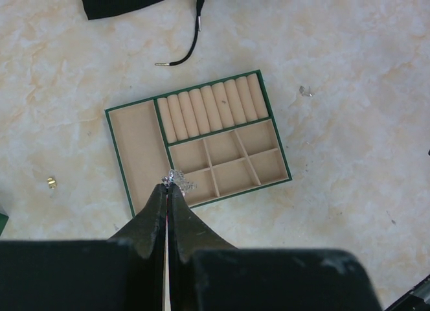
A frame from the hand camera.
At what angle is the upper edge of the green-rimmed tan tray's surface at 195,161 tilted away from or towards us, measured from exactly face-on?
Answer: away by 3 degrees
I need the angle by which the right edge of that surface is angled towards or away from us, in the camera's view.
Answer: away by 6 degrees
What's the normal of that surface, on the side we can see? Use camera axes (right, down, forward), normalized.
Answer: [0.17, -0.08, -0.98]
